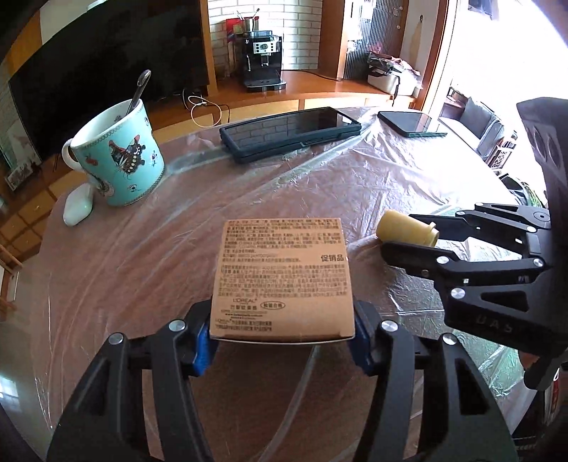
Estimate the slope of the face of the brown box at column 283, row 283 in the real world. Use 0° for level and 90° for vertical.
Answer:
2 deg.
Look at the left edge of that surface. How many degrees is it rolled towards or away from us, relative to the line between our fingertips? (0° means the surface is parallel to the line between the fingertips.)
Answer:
1 deg away.
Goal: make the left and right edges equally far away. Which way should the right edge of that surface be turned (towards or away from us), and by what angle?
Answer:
0 deg.
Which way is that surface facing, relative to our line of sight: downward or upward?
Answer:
Up.
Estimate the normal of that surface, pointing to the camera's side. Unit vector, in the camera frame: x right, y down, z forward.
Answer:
[0.00, -0.54, -0.84]
